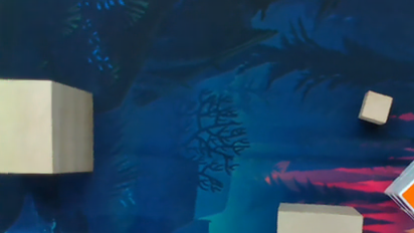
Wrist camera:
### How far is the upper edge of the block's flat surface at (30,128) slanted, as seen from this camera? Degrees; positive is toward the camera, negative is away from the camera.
-3

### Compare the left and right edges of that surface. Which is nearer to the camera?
right

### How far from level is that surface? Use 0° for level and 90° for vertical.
1 degree

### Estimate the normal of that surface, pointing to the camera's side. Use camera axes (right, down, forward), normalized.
[-0.18, -0.08, -0.98]

